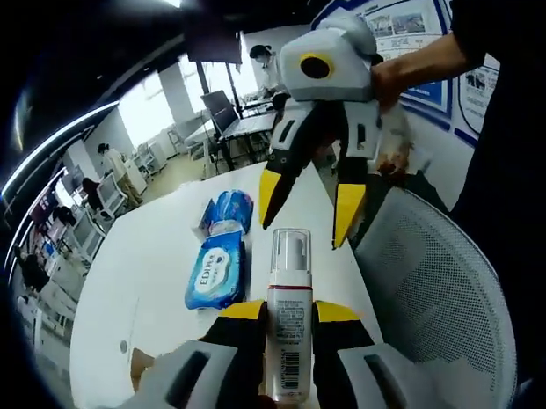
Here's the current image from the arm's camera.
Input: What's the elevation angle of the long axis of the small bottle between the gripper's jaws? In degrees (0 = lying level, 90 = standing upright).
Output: 10 deg
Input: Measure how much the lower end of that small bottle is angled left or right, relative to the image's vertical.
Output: 0 deg
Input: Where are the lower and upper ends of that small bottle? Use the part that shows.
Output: (289, 403) and (289, 229)
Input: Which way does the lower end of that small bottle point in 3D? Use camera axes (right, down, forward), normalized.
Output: (-0.05, 0.77, -0.63)
